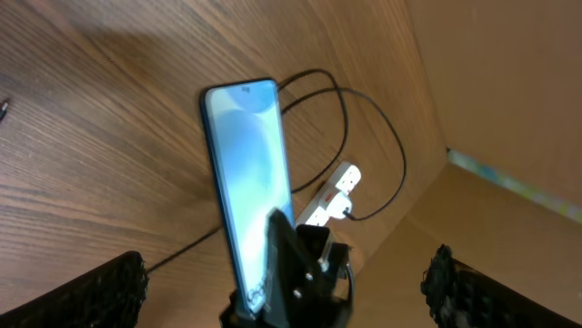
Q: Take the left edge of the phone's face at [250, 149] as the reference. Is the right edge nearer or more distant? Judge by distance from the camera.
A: more distant
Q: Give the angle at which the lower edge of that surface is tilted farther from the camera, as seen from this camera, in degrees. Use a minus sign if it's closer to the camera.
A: 14
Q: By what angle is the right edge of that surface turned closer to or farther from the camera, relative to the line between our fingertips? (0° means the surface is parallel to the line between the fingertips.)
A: farther from the camera by 52 degrees
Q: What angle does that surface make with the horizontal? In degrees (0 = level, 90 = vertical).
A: 20 degrees
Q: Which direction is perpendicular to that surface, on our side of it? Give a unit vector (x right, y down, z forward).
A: [0.79, 0.20, -0.58]
